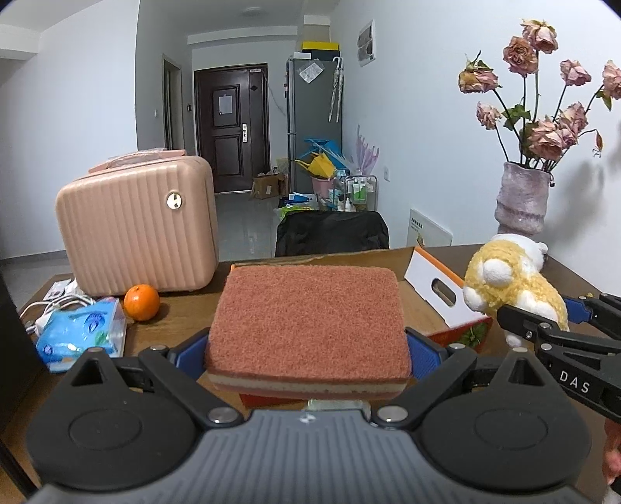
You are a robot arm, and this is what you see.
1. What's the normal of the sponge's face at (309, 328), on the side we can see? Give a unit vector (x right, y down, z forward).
x=-0.01, y=-0.74, z=-0.67
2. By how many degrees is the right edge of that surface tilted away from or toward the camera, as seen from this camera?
Toward by 1 degree
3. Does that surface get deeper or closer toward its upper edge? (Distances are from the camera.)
Deeper
